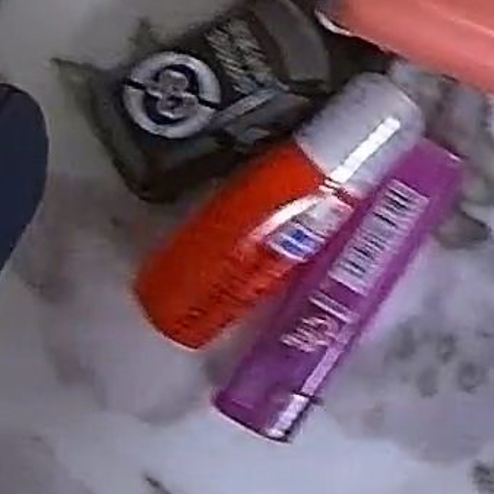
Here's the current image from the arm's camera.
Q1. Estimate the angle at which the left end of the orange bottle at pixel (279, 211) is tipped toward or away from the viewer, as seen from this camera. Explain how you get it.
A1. Ends: left (153, 326); right (403, 92)
Axis, right to left (right, down, forward): (-0.71, 0.68, 0.16)
Result: Away by 6°

